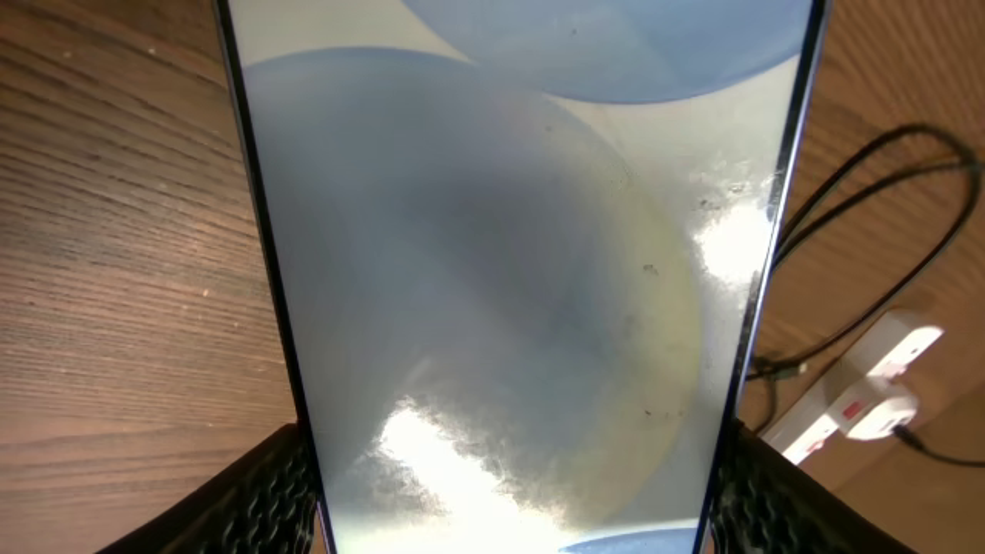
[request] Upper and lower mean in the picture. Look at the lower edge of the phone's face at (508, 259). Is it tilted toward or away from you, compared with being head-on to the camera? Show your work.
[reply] Normal (right, down, forward): (-0.06, 0.39, -0.92)
Result: Away.
